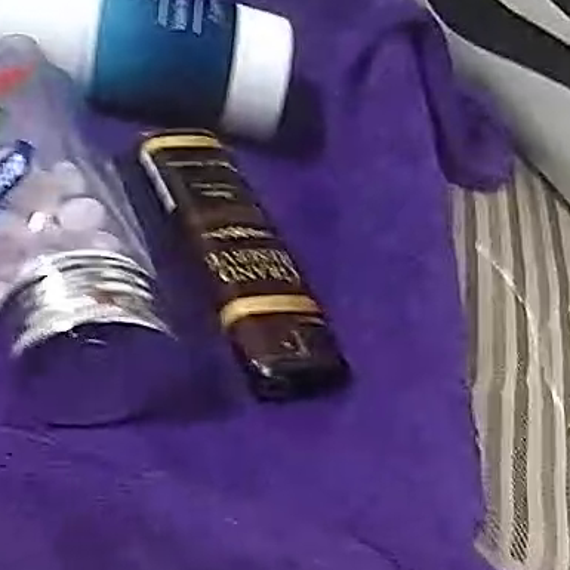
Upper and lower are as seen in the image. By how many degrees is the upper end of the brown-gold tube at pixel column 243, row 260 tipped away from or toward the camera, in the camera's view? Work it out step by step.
Ends: upper column 166, row 126; lower column 311, row 398
Axis, lower to upper (right, down, forward): x=-0.37, y=-0.71, z=0.60
Result: away from the camera by 40 degrees
